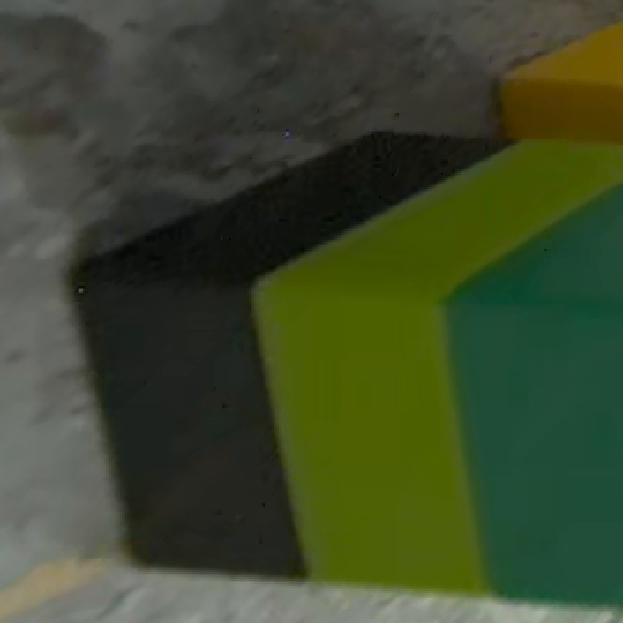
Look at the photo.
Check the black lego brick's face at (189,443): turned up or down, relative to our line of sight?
Down

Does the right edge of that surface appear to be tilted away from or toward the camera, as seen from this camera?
Toward

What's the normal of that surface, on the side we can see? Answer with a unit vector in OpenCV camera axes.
[-0.73, 0.43, -0.53]

